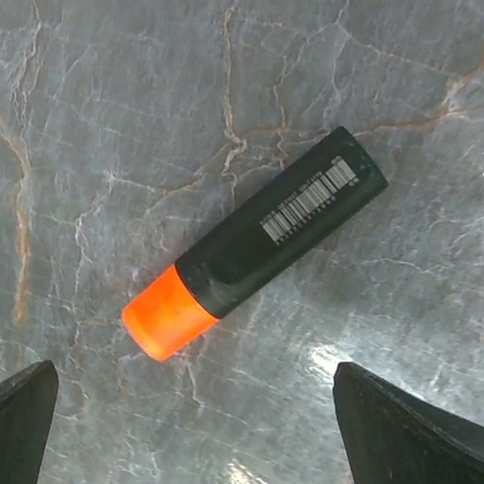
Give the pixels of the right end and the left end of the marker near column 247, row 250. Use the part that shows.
column 367, row 153 and column 136, row 341
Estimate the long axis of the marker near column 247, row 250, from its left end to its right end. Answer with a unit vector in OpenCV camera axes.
[0.74, -0.61, -0.29]
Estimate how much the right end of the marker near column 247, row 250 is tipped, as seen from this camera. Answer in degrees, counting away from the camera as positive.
-19
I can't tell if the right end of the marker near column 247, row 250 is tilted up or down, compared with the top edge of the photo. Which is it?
Up
